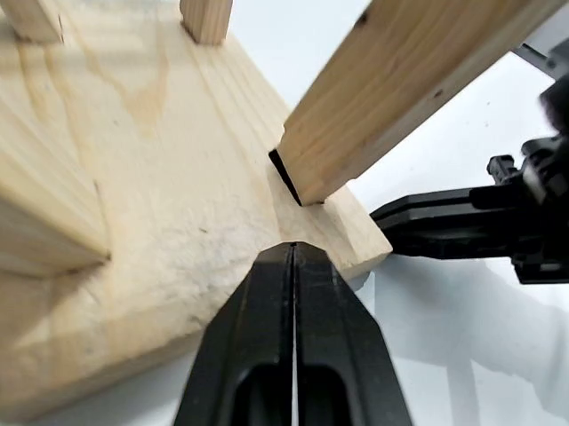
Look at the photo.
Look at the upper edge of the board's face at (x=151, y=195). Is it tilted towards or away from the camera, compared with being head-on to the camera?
Away from the camera
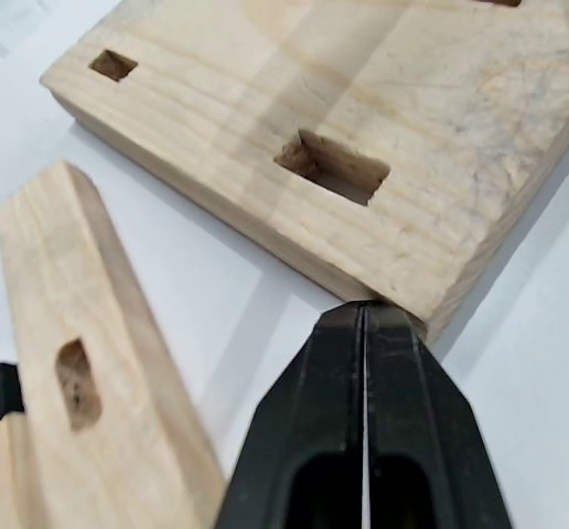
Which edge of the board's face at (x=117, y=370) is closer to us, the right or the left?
The right edge
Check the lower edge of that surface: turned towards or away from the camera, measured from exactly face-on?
Towards the camera
